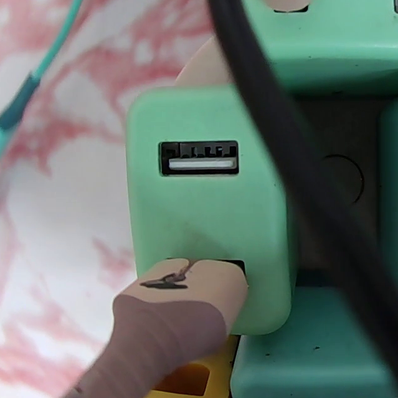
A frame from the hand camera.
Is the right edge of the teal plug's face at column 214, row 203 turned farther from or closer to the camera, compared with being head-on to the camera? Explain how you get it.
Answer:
Normal (right, down, forward): (-0.26, 0.14, -0.95)
Result: closer to the camera
